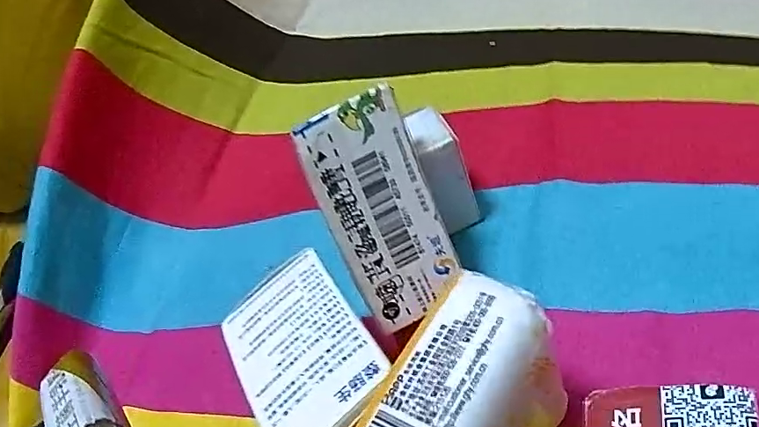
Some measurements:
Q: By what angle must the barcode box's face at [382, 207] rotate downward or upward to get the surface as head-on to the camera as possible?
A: turn it 9° up
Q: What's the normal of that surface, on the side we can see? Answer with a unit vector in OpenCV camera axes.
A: (0.00, 0.16, -0.99)
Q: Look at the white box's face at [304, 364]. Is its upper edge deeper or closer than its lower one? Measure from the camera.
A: deeper
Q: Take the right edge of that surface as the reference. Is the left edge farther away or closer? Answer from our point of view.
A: farther away
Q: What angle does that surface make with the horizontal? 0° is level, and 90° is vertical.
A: 1°
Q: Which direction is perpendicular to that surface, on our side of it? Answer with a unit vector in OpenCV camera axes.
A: (-0.40, -0.71, -0.57)
